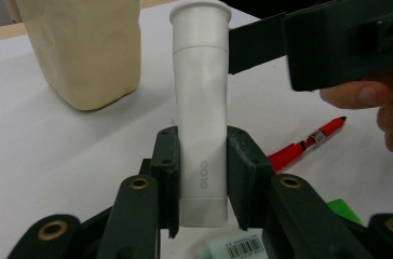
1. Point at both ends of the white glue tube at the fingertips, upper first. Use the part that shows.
<199, 0> and <203, 227>
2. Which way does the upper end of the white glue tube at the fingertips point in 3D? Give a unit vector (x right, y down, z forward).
[-0.02, -1.00, -0.01]
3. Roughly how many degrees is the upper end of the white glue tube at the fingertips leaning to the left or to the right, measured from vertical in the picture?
left by 1°
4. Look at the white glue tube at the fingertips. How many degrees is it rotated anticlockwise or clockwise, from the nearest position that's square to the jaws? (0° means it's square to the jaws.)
anticlockwise by 1°
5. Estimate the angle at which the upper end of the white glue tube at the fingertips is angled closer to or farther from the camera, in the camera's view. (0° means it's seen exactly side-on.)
farther by 3°
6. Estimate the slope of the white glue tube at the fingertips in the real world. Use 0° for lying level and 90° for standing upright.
44°
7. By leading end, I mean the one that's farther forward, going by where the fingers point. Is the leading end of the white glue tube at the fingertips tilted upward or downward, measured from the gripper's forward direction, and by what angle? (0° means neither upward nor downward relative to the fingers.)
up by 73°
